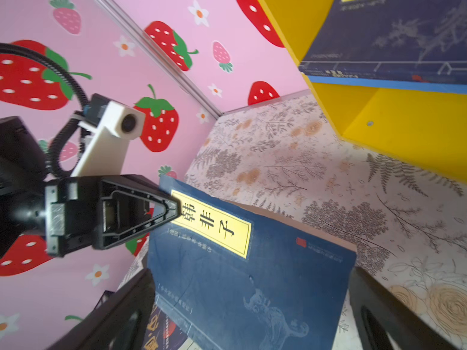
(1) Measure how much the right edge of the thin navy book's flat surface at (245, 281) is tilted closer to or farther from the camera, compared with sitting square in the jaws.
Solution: closer by 27°
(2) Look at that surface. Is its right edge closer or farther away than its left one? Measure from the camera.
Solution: closer
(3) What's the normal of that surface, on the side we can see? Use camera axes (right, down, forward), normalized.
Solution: [-0.53, 0.00, -0.85]
